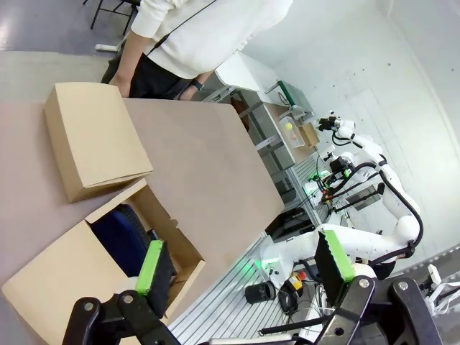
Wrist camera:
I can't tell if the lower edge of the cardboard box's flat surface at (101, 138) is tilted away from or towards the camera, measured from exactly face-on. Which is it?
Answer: Towards
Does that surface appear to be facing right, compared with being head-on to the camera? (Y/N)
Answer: Y
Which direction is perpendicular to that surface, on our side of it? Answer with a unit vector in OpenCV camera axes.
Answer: [0.74, -0.41, -0.53]
